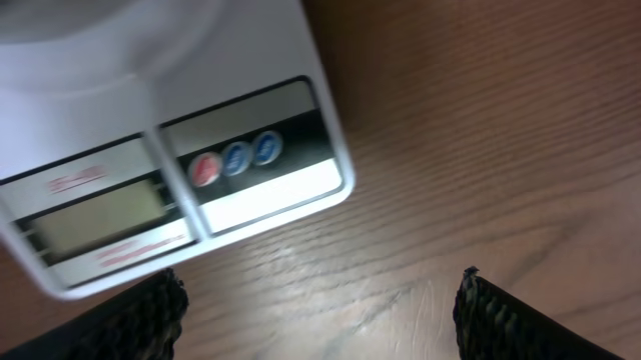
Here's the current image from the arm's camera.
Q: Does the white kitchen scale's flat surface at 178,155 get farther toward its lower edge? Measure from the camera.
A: Yes.
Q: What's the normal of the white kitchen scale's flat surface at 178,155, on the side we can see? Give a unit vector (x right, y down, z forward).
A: x=0.15, y=0.28, z=-0.95
